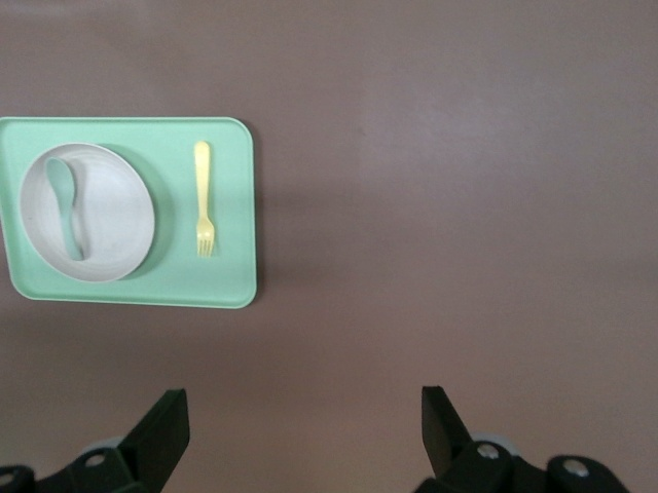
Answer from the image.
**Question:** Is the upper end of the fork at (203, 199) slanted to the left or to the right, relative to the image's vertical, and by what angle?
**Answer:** left by 2°

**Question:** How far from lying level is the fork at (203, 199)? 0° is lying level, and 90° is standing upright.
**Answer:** 1°

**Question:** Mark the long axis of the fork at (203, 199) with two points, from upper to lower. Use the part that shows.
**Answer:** (201, 141) and (205, 256)

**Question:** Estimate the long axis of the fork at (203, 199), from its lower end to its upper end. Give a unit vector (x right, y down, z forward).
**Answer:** x=0.04, y=-0.97, z=-0.23

